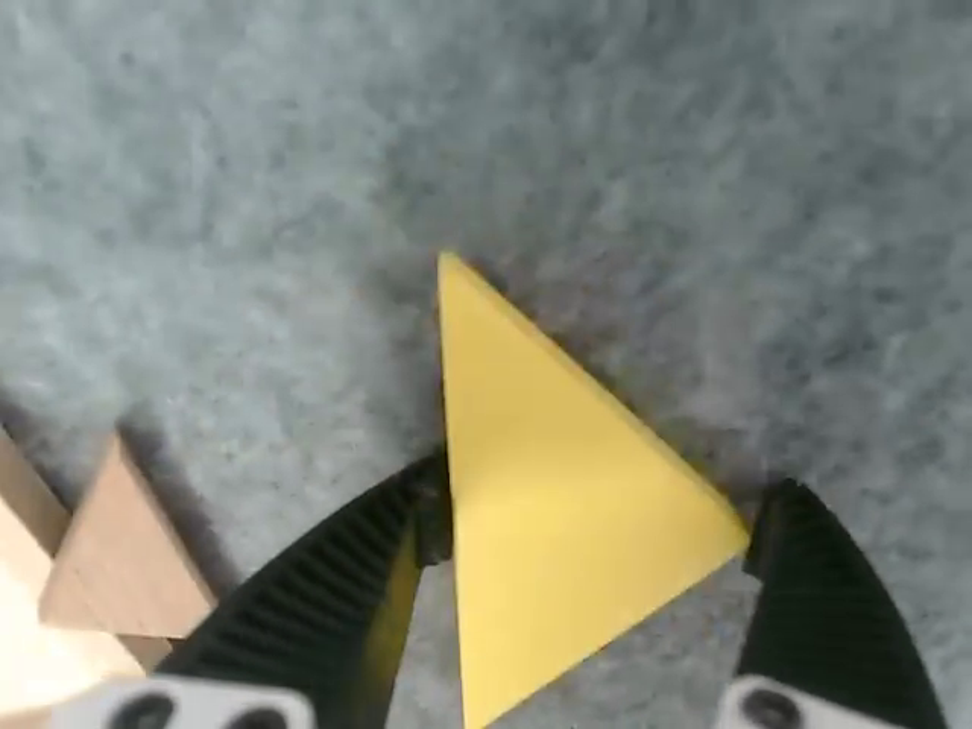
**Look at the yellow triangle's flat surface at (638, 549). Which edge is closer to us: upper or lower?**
the upper edge

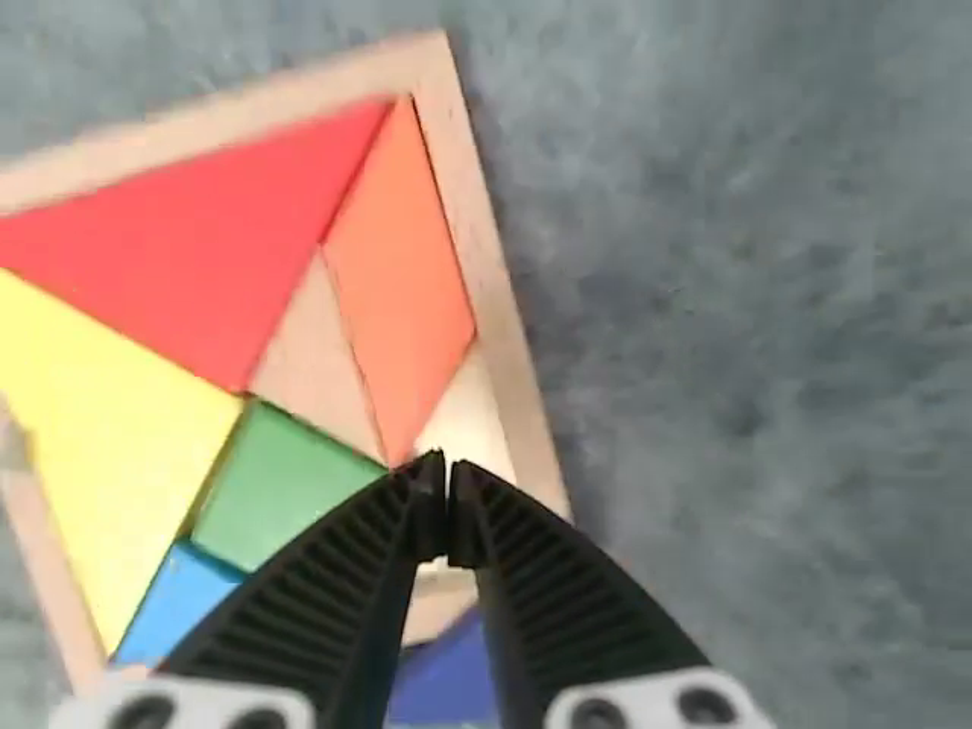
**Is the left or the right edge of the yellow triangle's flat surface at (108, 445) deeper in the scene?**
the left edge

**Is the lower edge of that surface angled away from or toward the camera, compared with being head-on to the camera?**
away from the camera

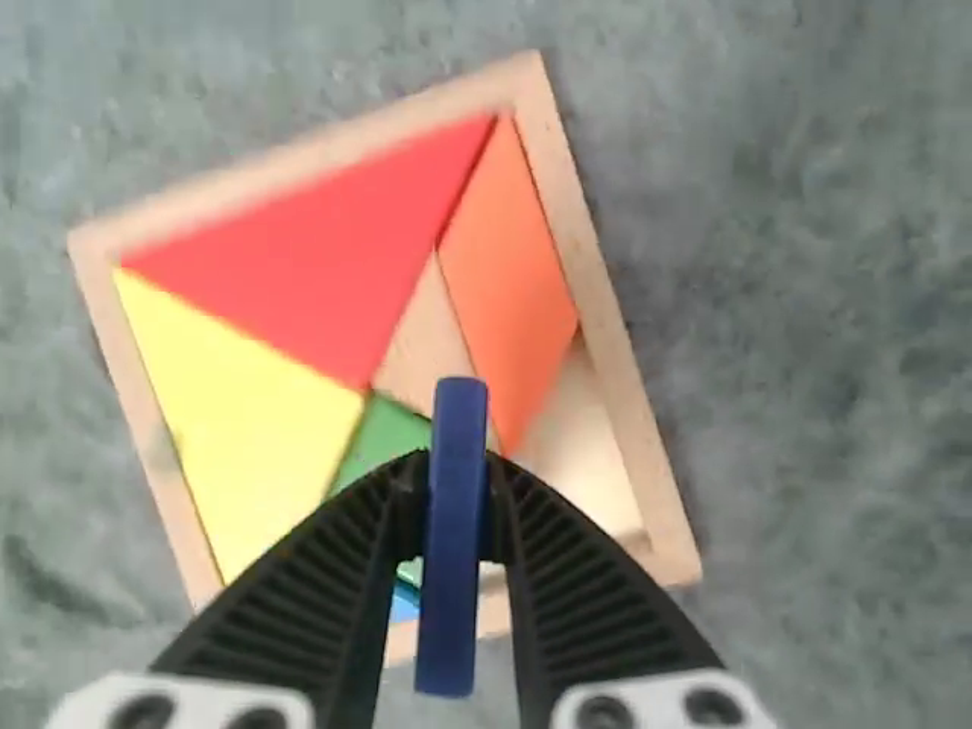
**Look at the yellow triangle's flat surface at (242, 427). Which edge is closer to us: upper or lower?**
the upper edge

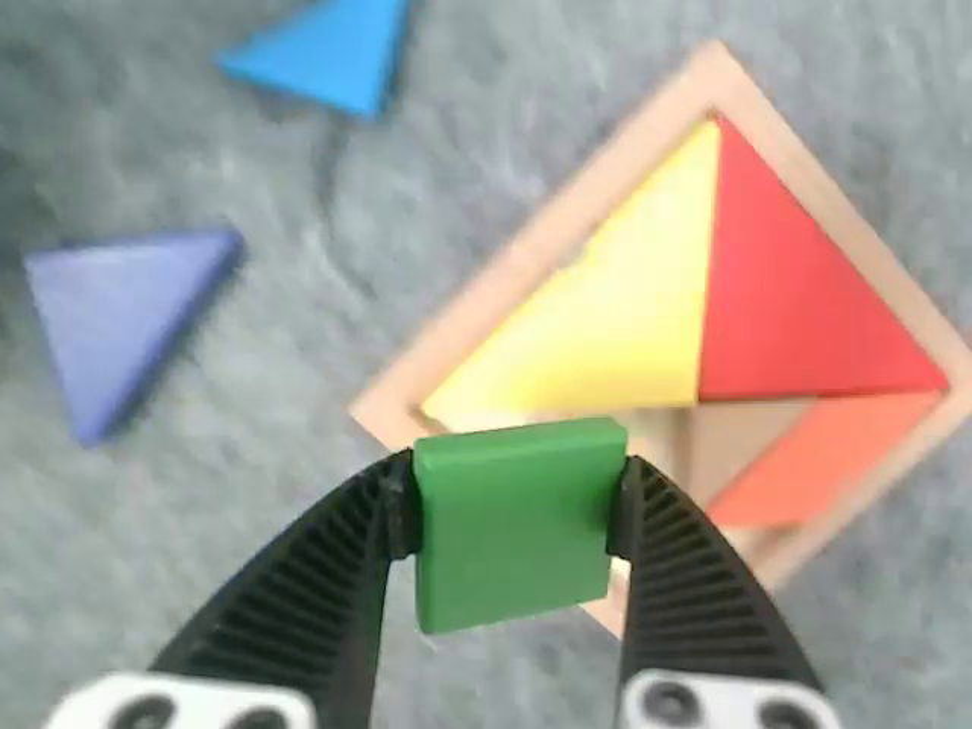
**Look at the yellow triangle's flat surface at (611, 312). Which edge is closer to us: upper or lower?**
the upper edge

